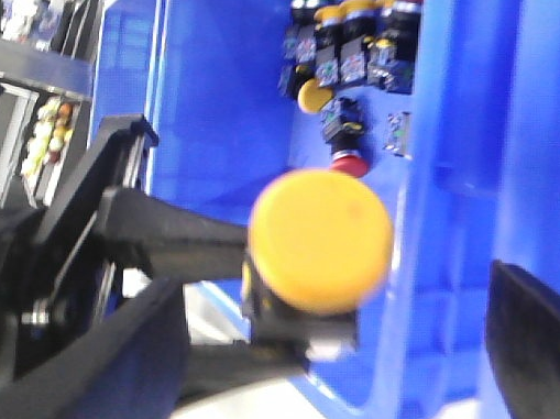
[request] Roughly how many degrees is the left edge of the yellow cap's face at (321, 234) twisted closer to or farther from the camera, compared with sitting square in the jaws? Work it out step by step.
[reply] Normal (right, down, forward): [0.01, -0.37, -0.93]
Line between the fingertips: [0.99, -0.02, -0.10]
Result: 7° closer
